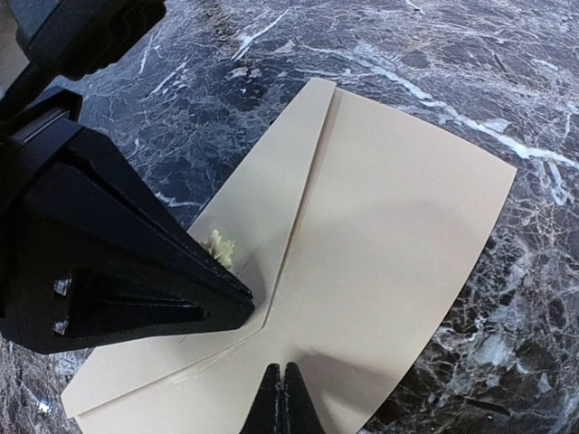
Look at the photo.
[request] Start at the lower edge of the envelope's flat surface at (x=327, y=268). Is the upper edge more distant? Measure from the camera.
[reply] Yes.
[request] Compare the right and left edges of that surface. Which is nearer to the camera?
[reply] Right.
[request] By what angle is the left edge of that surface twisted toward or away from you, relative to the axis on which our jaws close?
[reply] Away by 18°.
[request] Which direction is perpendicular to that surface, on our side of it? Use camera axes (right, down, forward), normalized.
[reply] (-0.29, -0.43, -0.85)
